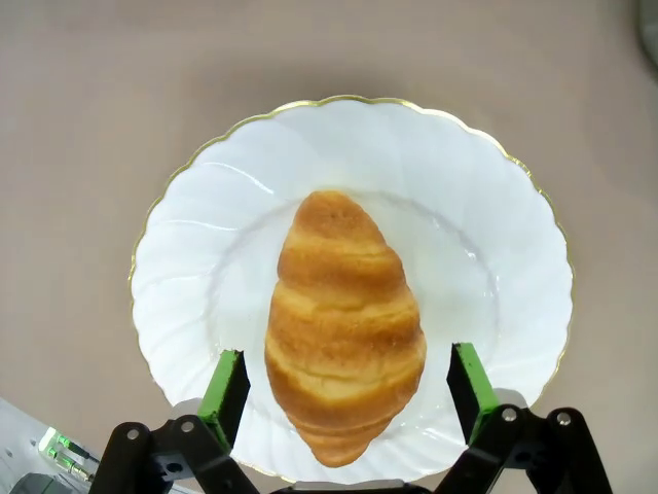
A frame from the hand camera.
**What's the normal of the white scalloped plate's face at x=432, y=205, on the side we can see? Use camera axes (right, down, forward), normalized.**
x=-0.07, y=0.33, z=-0.94

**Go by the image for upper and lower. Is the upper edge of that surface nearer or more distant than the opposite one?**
Nearer

